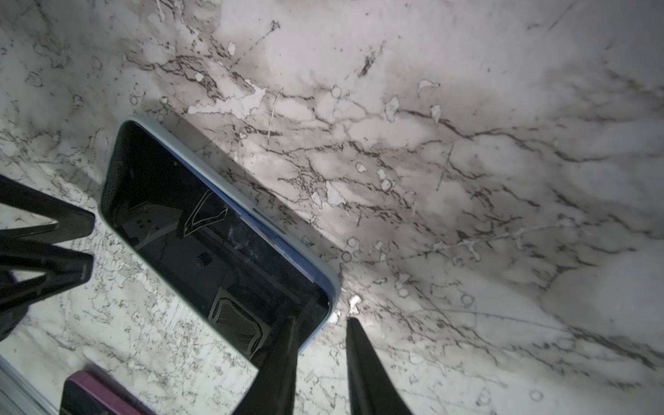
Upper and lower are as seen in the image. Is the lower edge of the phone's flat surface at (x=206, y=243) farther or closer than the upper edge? farther
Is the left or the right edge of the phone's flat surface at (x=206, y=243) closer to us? right
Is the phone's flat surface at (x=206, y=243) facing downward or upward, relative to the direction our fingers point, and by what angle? up by 18°
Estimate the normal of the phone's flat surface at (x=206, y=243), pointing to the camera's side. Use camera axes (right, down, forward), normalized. [-0.17, 0.18, -0.97]
